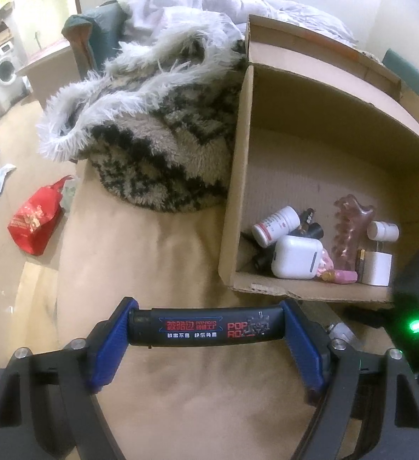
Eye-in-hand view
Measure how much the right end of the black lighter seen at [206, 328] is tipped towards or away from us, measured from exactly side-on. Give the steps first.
Ends: right [286, 322]; left [126, 326]
Axis, left to right (right, down, forward): x=1.00, y=0.01, z=0.09
Result: Away from us by 5 deg.
